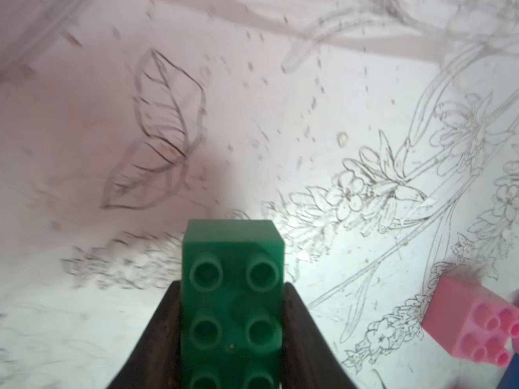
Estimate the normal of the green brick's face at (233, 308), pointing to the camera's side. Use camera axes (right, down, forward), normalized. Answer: [0.11, 0.15, -0.98]
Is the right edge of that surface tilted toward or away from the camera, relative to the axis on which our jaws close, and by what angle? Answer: 1° away
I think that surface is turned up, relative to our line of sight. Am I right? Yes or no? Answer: no
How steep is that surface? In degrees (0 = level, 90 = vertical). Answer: 14°
